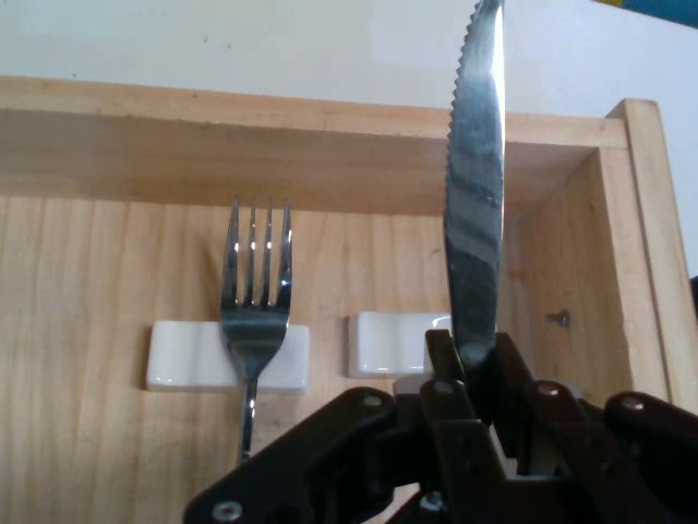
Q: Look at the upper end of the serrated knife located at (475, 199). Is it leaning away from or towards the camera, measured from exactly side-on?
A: Towards the camera
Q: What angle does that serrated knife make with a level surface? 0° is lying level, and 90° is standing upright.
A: 35 degrees
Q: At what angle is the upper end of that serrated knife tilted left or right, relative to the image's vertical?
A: 1 degree right
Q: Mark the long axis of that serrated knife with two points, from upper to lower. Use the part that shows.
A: (480, 0) and (472, 387)
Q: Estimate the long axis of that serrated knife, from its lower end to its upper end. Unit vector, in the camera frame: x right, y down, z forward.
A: x=-0.03, y=-0.97, z=-0.25
